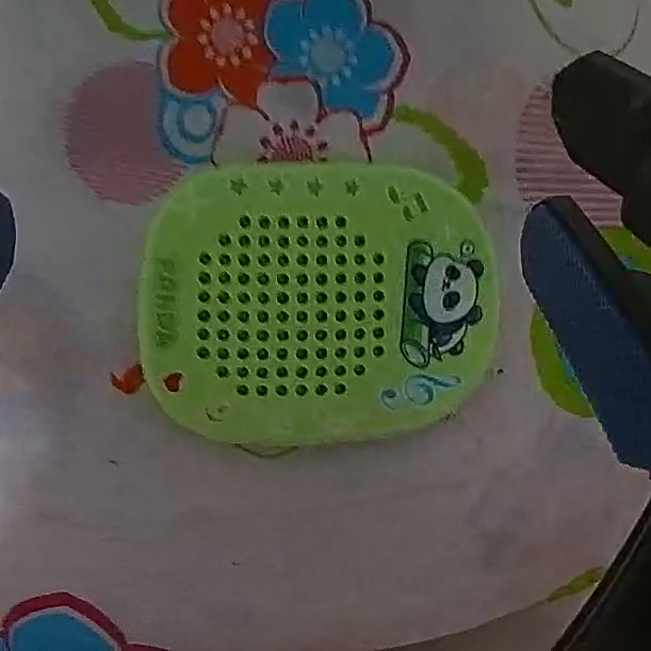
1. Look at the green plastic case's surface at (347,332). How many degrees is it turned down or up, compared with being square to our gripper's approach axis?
38° up
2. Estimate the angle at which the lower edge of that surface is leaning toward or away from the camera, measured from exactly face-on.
6° away
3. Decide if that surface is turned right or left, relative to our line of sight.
Right
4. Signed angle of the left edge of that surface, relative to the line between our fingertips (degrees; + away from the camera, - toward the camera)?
-3
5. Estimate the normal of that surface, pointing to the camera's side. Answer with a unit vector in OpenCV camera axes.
(0.15, 0.09, -0.98)
